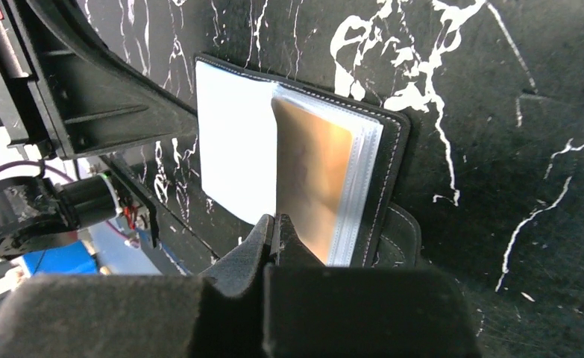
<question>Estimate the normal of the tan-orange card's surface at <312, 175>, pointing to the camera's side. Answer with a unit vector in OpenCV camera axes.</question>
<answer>x=-0.68, y=0.32, z=-0.66</answer>
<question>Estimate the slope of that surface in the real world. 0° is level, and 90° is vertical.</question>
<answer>0°.</answer>
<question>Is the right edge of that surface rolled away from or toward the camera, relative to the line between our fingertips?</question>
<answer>Toward the camera.</answer>
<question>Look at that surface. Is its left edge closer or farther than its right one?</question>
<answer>Farther.</answer>
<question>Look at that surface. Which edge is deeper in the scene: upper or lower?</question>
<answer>The lower edge.</answer>
